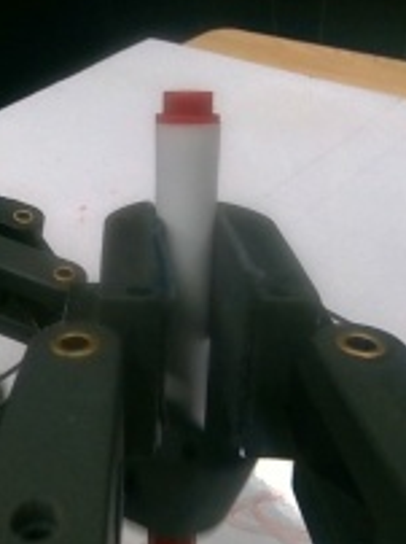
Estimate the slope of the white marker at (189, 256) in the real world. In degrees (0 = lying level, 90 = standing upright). 63 deg
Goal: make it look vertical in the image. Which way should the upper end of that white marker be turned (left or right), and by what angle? turn it right by 1 deg
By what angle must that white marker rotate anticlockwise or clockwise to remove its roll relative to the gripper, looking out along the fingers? turn it clockwise by 3 deg
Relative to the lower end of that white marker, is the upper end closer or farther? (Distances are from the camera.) closer
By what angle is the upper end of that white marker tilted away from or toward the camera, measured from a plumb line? away by 27 deg
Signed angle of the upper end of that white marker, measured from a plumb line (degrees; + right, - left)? 7
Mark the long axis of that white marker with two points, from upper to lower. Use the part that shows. (185, 92) and (193, 424)
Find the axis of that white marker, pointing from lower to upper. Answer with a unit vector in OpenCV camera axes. [-0.01, -0.97, -0.25]
